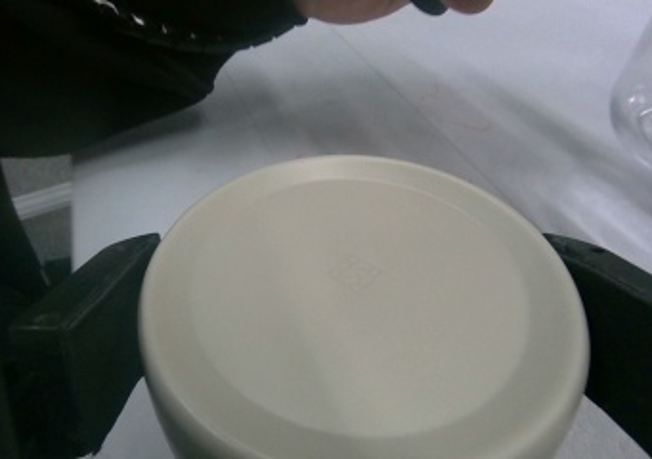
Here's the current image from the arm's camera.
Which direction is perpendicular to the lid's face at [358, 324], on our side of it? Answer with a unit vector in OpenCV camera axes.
[0.03, -0.68, -0.73]
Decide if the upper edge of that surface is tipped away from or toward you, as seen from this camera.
away
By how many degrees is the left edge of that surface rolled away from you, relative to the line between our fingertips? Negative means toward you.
0
